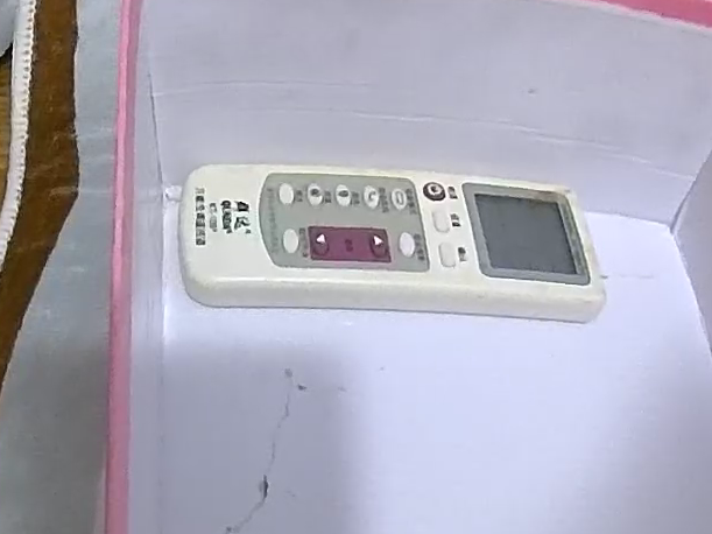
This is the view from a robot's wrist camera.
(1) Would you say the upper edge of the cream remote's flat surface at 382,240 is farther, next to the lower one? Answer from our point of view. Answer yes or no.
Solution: Yes.
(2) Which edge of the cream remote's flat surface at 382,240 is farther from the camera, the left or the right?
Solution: Right.
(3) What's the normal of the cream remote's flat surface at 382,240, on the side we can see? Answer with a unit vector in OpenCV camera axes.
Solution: x=0.16, y=-0.55, z=-0.82
